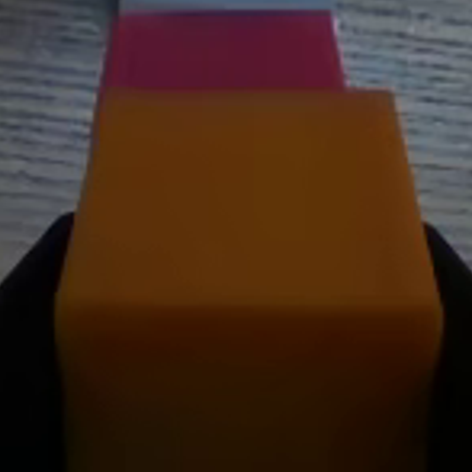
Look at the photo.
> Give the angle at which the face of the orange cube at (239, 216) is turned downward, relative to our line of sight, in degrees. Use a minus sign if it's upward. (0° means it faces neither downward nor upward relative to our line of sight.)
-44
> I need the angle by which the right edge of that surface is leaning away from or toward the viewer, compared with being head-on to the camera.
4° away
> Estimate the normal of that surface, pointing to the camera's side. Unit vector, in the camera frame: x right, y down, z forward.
[0.05, -0.68, -0.73]
